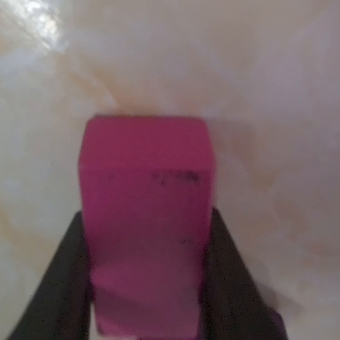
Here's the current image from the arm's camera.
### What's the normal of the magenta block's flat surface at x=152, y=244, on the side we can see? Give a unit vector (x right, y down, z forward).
x=0.04, y=0.66, z=-0.75

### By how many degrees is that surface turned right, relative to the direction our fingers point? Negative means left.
-2

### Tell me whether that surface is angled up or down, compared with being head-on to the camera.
down

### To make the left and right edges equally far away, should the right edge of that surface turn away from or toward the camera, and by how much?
0°

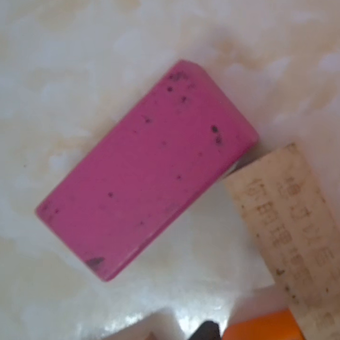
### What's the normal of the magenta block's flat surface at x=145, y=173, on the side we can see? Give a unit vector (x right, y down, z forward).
x=-0.40, y=0.22, z=-0.89

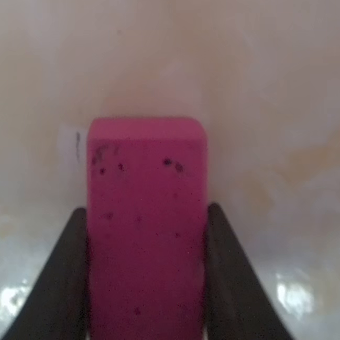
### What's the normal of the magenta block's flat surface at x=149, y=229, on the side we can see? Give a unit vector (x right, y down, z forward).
x=0.07, y=0.39, z=-0.92

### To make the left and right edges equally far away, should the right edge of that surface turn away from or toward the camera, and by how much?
turn it toward the camera by 1°

